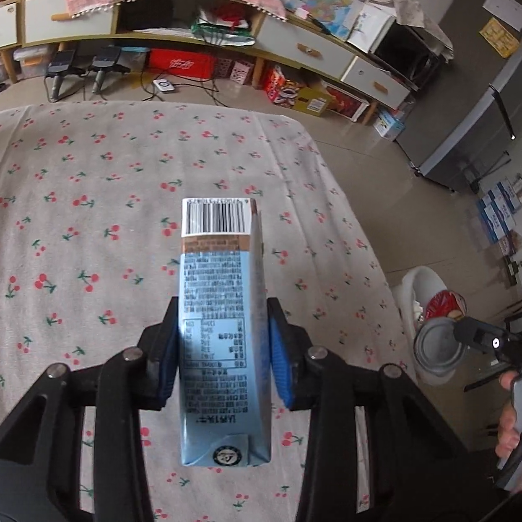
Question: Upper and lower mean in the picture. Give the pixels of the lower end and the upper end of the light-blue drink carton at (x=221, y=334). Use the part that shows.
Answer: (x=221, y=468) and (x=221, y=197)

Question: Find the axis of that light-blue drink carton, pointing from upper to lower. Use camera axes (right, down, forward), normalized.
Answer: x=0.06, y=0.94, z=-0.35

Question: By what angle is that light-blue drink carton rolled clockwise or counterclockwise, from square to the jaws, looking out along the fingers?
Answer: 0 degrees

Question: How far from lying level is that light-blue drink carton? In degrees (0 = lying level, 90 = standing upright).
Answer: 3 degrees

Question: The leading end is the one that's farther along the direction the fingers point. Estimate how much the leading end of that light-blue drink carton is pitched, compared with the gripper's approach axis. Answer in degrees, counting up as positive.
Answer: 50

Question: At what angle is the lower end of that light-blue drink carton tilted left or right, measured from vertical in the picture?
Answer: 0 degrees

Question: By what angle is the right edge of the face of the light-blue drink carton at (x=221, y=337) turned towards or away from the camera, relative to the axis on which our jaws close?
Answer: towards by 1 degree

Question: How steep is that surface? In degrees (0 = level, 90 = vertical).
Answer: 17 degrees

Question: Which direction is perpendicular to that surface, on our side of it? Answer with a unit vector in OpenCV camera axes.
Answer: x=0.14, y=-0.35, z=-0.93

